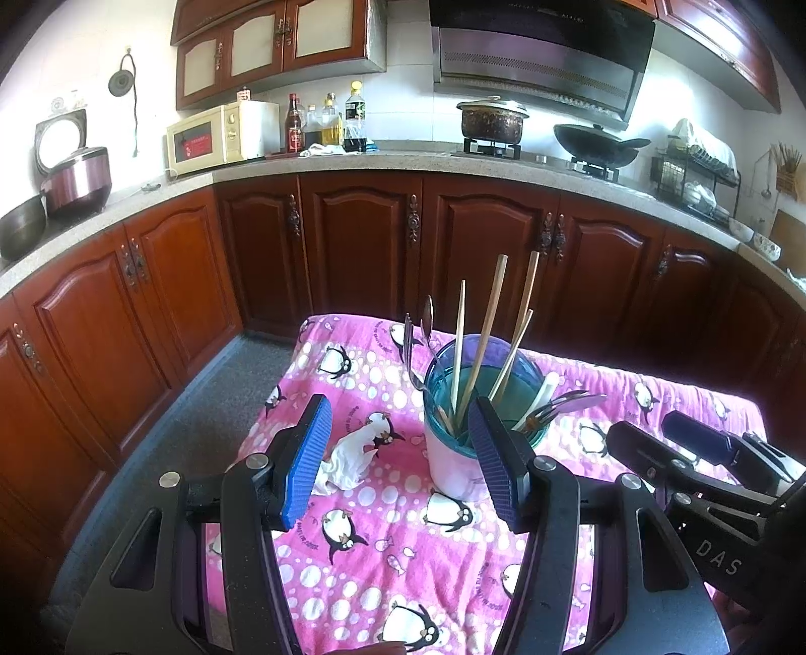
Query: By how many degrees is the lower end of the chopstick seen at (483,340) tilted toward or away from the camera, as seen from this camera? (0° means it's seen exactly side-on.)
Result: 4 deg away from the camera
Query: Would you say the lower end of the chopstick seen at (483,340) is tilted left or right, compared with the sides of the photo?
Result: left
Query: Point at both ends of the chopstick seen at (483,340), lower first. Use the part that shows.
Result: (458,424) and (504,254)
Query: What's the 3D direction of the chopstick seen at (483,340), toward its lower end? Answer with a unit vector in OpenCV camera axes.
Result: x=-0.24, y=0.97, z=0.09
